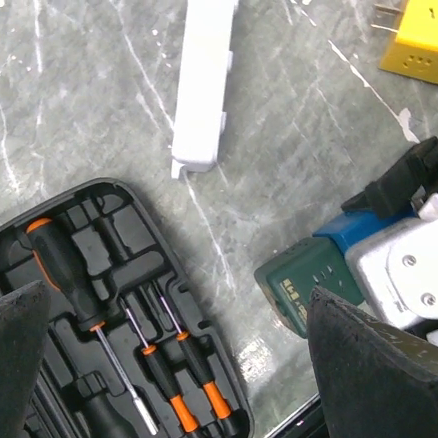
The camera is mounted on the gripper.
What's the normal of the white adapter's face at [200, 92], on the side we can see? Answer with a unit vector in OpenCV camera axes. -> (0.04, 0.02, -1.00)
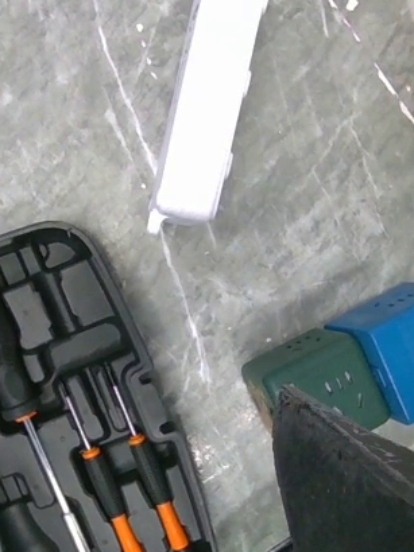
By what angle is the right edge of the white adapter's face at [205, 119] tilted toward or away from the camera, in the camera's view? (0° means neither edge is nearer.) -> Away by 6°
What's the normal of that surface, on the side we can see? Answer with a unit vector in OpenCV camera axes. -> (0.11, 0.04, -0.99)
